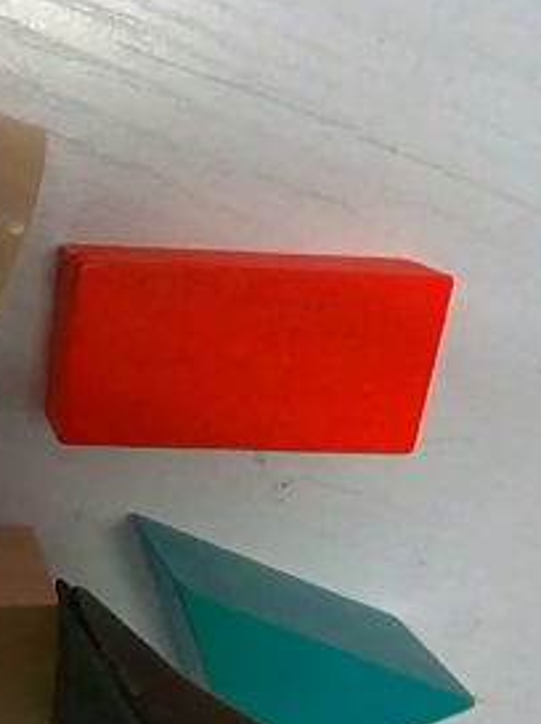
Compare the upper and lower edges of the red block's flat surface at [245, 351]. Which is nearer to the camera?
upper

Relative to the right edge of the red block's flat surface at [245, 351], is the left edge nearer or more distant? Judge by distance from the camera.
nearer

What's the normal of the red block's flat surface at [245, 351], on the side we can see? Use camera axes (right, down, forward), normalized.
x=0.35, y=0.25, z=-0.91

